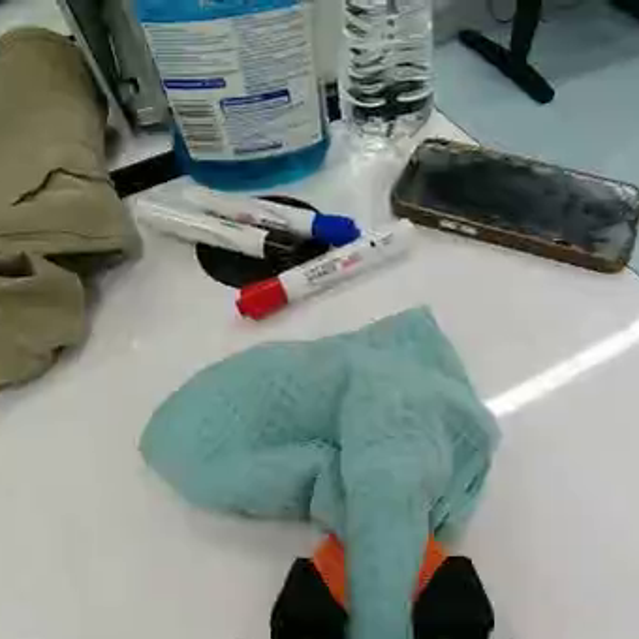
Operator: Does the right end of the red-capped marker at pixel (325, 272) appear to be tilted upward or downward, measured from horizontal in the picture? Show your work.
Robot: Ends: right (413, 231); left (238, 311)
Result: Up.
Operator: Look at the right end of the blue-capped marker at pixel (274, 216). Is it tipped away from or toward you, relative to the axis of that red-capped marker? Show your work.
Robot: Ends: right (359, 235); left (181, 196)
Axis, left to right (right, down, forward): (0.93, 0.21, -0.32)
Other ends: right (413, 231); left (238, 311)
Other axis, left to right: (0.88, -0.41, 0.23)
Result: Toward.
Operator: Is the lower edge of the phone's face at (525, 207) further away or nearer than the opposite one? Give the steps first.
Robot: Normal (right, down, forward): (-0.10, -0.67, -0.74)
Result: Nearer.
